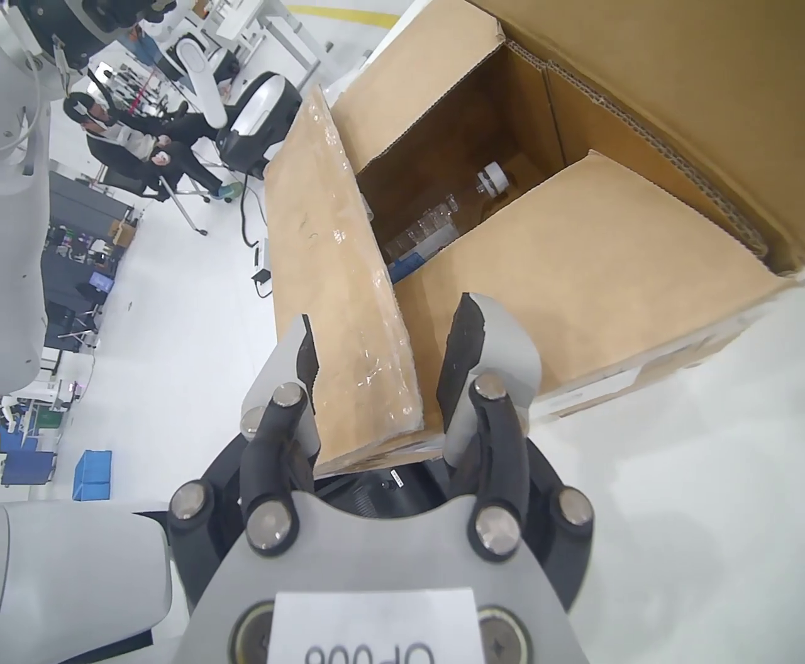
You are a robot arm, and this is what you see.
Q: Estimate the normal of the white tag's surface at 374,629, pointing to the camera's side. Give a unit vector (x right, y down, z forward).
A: (0.03, -0.77, -0.64)
